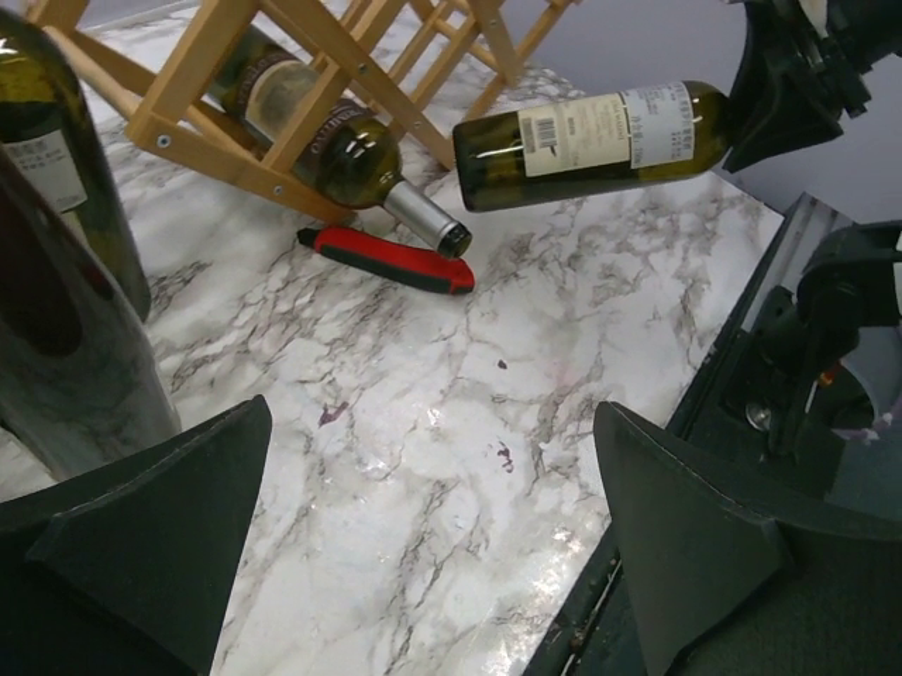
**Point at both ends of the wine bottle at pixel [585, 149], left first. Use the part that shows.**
[457, 172] and [729, 125]

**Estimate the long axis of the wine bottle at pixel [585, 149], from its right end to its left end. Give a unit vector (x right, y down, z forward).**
(-0.98, 0.14, 0.12)

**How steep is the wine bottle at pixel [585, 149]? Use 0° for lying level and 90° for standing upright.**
23 deg

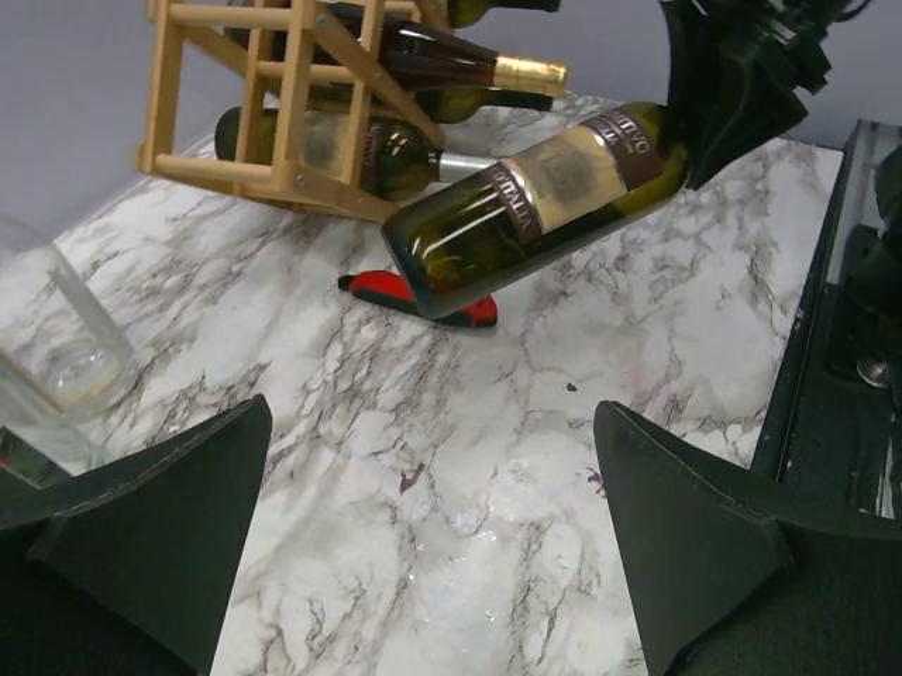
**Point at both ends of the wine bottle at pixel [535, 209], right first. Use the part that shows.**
[682, 130] and [404, 279]

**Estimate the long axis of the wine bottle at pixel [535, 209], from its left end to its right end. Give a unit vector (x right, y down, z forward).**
(0.87, -0.48, 0.06)

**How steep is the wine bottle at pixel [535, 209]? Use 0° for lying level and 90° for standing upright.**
12 deg

